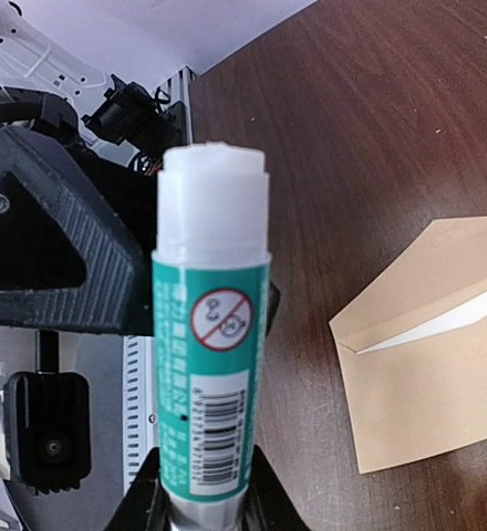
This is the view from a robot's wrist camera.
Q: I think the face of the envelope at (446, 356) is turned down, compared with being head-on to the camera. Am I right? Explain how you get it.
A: Normal (right, down, forward): (-0.55, -0.37, -0.75)
Result: nope
